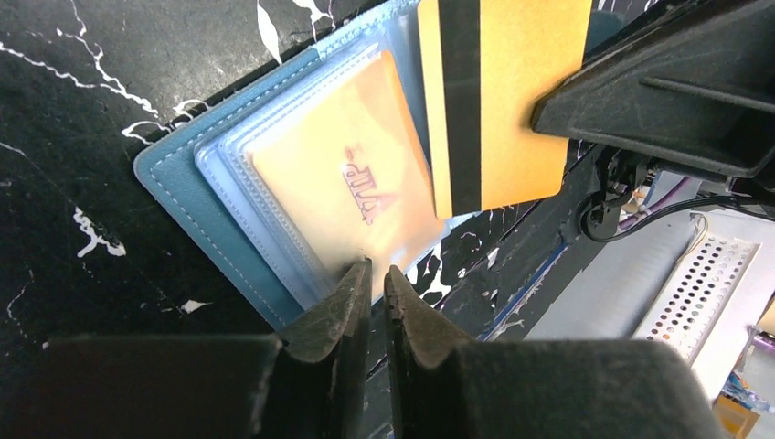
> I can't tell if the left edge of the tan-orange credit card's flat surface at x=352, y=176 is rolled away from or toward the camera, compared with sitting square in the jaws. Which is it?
Toward
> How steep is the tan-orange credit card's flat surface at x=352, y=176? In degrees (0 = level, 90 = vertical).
1°
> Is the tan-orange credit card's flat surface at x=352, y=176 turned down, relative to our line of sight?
Yes
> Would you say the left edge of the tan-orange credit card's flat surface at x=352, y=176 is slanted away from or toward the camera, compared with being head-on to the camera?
Toward
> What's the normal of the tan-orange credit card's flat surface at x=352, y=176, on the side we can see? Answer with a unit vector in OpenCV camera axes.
x=0.66, y=0.34, z=-0.67
